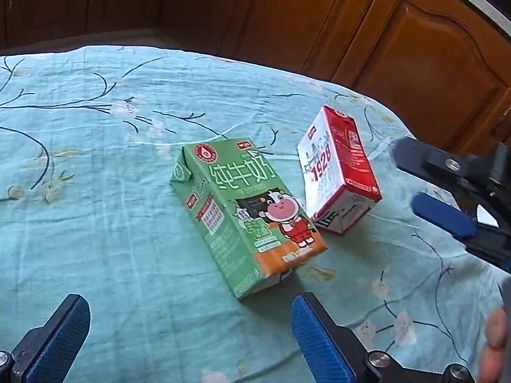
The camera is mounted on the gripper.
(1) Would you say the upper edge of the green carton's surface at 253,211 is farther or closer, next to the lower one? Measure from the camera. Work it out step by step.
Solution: Normal (right, down, forward): x=0.39, y=-0.60, z=-0.70
Result: Farther.
